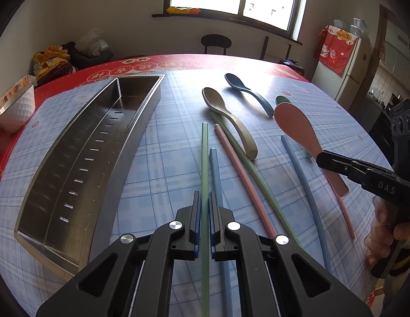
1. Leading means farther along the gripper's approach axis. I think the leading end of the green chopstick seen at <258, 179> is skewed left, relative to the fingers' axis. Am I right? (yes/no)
Yes
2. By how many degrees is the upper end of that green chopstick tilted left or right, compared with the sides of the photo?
Left by 33 deg
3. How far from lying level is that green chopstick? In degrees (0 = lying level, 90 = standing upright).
1 deg
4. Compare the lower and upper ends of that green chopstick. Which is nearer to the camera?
The lower end
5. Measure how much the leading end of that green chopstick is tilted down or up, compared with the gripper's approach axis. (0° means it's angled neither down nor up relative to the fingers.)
Up by 36 deg
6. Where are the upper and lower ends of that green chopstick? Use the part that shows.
<211, 111> and <299, 248>
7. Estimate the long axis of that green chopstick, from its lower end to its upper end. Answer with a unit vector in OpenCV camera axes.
[-0.38, -0.74, 0.56]
